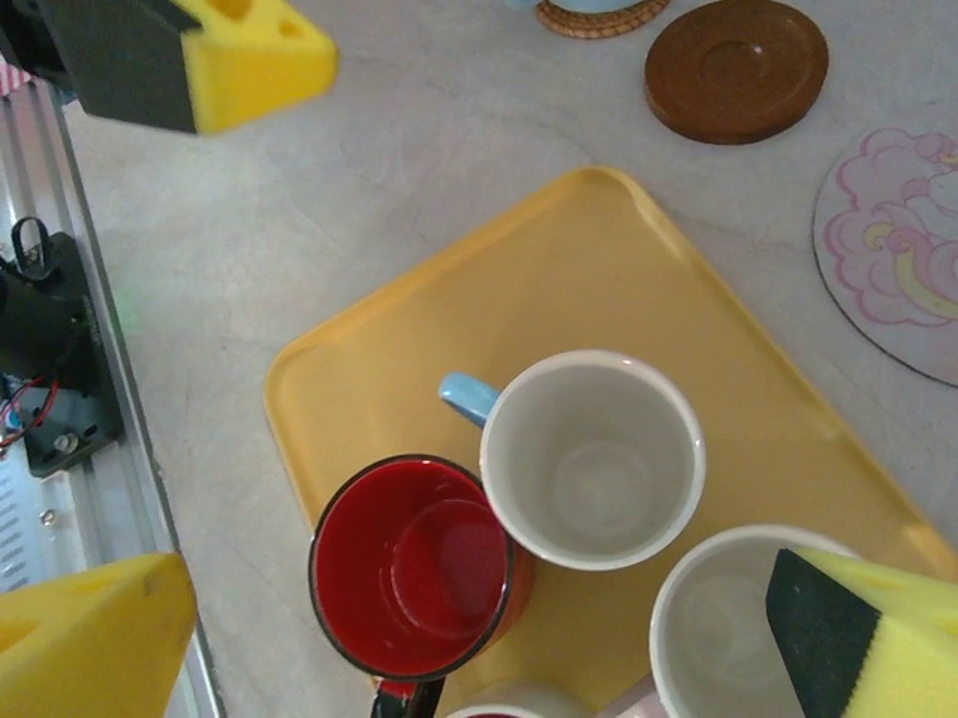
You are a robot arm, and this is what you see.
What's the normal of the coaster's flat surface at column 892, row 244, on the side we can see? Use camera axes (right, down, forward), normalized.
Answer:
(-0.23, -0.34, -0.91)
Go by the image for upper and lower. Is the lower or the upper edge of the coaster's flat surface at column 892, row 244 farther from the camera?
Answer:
The upper edge.
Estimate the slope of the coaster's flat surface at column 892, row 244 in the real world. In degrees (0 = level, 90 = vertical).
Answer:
0°.
